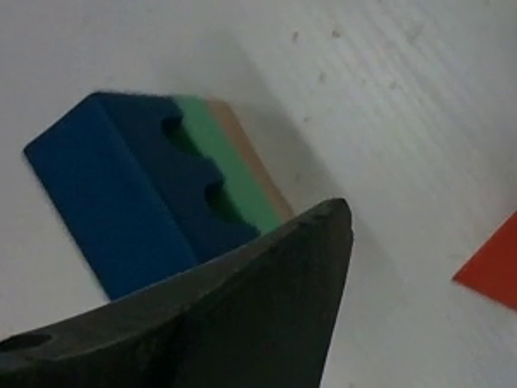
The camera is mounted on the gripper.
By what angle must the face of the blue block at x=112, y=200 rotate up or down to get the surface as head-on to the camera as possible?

turn it up by 3°

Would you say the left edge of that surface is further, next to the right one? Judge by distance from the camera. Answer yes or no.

yes

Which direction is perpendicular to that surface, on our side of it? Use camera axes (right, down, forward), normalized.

x=-0.53, y=0.04, z=-0.85

